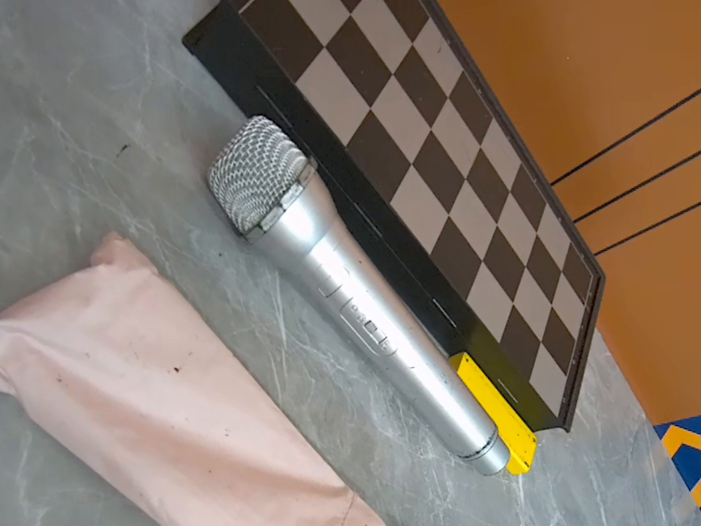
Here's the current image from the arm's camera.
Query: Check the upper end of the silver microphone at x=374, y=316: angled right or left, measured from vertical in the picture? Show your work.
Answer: Ends: upper x=229, y=141; lower x=501, y=471
Result: left
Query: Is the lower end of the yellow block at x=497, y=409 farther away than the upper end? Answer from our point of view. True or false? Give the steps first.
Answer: Ends: lower x=538, y=464; upper x=458, y=354
Axis, upper to lower (right, down, forward): (0.65, 0.75, 0.15)
Result: true
